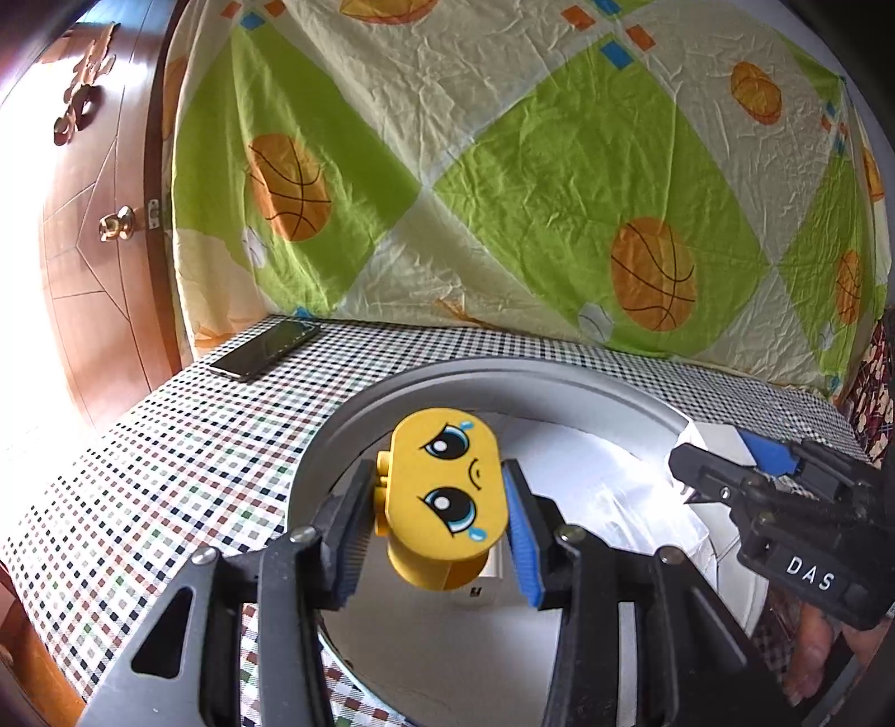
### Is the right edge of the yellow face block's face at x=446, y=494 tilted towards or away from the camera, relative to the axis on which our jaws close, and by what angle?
2° away from the camera

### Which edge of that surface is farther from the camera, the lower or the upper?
the upper edge

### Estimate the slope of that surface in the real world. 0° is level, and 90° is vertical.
12°

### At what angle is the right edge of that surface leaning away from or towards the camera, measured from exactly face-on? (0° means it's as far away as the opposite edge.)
4° away from the camera

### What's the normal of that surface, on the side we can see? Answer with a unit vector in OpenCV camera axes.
x=0.06, y=-0.78, z=-0.62

